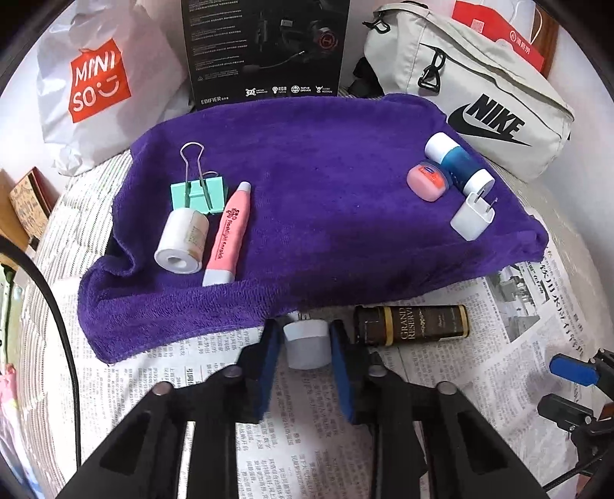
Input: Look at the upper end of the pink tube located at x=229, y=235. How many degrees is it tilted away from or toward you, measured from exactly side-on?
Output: away by 36 degrees
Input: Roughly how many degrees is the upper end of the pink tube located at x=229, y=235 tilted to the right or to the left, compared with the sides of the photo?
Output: right by 16 degrees
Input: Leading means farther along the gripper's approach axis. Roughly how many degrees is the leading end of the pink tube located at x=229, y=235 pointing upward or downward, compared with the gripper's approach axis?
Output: up by 46 degrees
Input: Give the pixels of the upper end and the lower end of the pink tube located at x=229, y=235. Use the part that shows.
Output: x=246, y=182 and x=215, y=289
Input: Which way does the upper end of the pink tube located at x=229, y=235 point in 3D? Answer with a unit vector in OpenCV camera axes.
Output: x=0.05, y=-0.83, z=0.55
